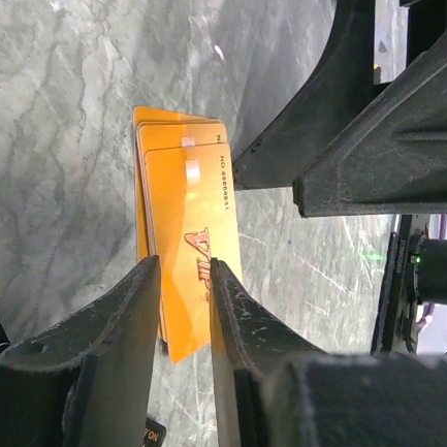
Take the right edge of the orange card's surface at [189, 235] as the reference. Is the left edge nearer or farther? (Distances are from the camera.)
Nearer
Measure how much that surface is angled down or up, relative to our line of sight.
3° down
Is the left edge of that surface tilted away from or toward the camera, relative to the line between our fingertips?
Toward
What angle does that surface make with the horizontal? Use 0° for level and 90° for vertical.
2°
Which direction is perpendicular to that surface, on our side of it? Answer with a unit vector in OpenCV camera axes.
x=0.78, y=0.02, z=-0.63
